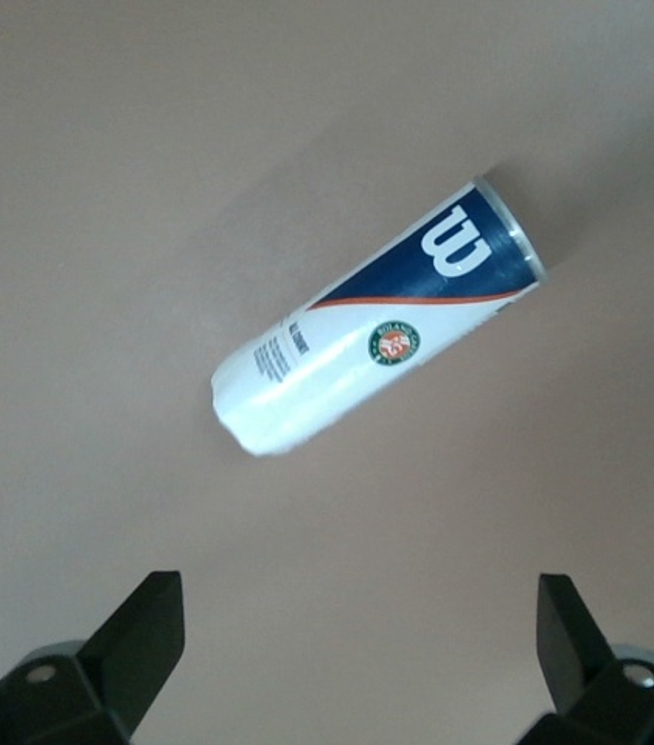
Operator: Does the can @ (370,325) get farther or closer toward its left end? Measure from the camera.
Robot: farther
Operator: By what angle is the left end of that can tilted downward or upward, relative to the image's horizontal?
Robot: downward by 35 degrees
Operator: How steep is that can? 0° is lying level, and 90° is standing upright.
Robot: 1 degree
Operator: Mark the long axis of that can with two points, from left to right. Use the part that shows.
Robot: (224,427) and (518,224)
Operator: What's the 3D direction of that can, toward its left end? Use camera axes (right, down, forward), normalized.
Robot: (-0.79, 0.54, 0.29)
